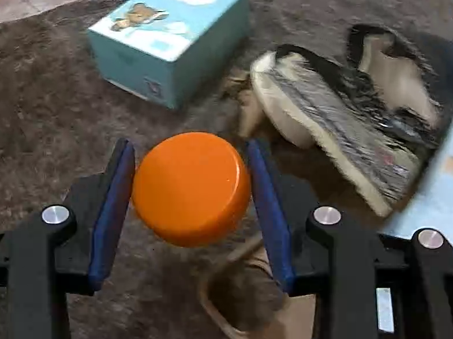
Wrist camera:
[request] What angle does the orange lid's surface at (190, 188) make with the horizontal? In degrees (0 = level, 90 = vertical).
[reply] 11 deg.
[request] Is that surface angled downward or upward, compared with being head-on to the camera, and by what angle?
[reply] 24 deg upward.
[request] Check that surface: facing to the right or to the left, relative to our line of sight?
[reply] To the left.
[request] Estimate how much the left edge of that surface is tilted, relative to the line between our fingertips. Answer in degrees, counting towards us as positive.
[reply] -12
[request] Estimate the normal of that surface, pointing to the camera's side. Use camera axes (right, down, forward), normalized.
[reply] (-0.11, -0.45, -0.89)
